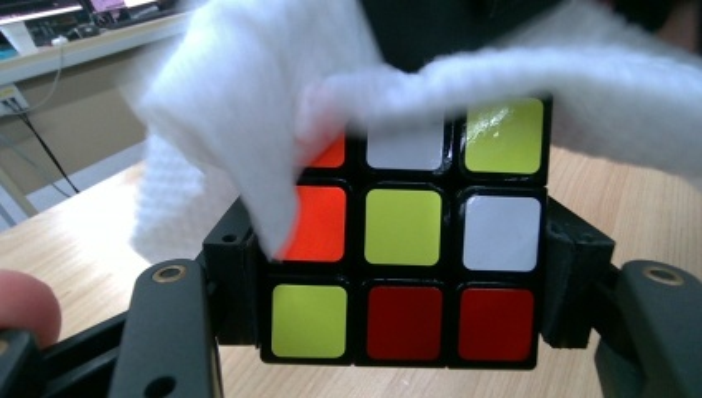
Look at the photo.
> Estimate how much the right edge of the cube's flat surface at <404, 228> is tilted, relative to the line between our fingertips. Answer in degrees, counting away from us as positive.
-4
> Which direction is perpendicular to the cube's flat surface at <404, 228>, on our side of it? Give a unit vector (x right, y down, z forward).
[-0.06, 0.01, -1.00]
